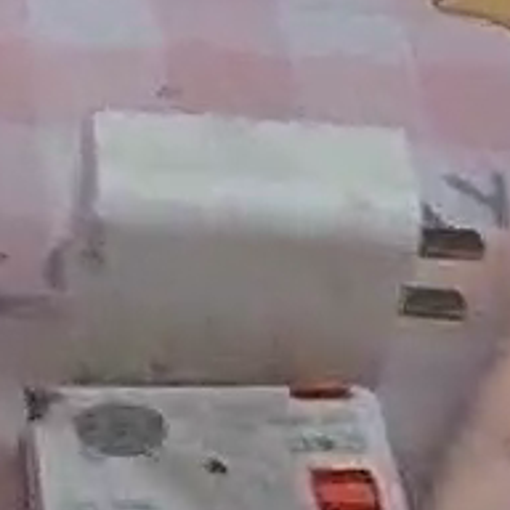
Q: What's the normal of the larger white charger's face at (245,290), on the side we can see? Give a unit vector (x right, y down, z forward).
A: [0.19, 0.41, -0.89]
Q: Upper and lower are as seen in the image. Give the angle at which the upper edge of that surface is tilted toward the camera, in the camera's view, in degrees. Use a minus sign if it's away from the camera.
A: 26
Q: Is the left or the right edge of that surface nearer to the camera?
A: Left.
